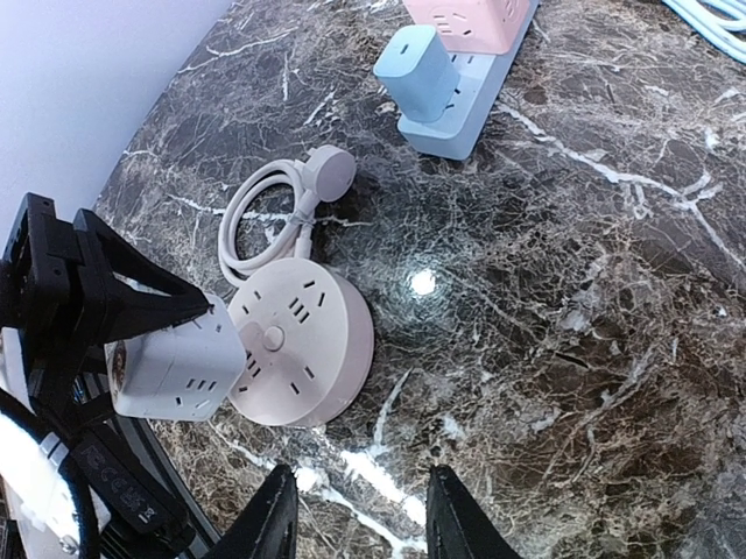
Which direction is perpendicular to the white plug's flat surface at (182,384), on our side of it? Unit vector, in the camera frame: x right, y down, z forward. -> x=0.53, y=0.59, z=-0.61
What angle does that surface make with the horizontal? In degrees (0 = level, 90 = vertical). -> 86 degrees
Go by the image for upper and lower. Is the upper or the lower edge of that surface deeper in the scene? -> Lower
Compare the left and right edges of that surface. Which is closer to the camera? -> Left
